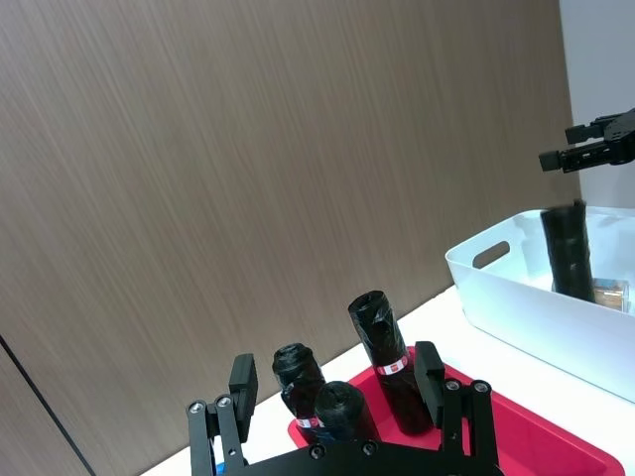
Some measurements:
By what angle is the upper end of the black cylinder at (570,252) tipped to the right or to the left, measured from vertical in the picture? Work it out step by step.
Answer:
Ends: upper (561,203); lower (578,302)
Result: 10° left.
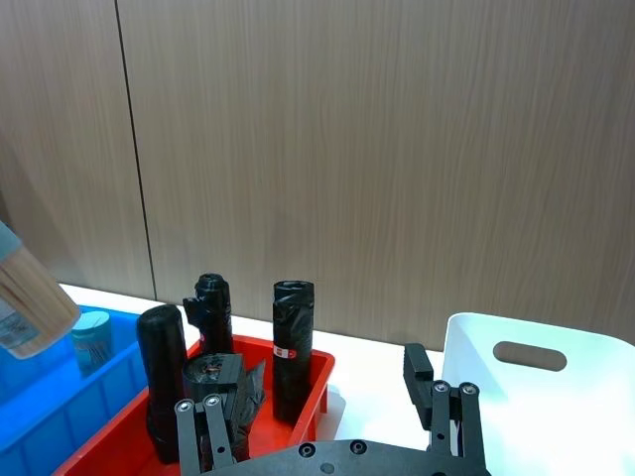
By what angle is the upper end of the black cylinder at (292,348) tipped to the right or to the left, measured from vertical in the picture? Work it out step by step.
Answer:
Ends: upper (295,280); lower (290,422)
Result: 2° right.
